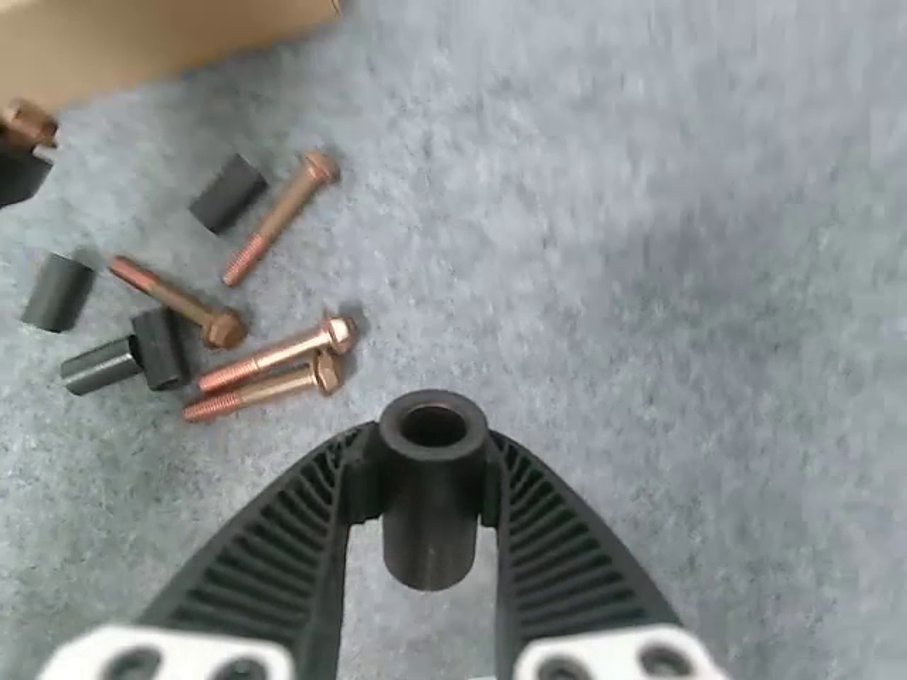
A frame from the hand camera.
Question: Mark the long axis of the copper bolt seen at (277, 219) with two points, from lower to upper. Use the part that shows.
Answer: (227, 285) and (327, 154)

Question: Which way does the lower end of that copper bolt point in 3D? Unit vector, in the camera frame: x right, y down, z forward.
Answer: x=-0.61, y=0.79, z=0.04

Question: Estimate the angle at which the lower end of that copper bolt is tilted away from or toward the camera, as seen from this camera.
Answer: Away by 3 degrees

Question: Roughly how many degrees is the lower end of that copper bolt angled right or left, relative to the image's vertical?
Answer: Left by 37 degrees

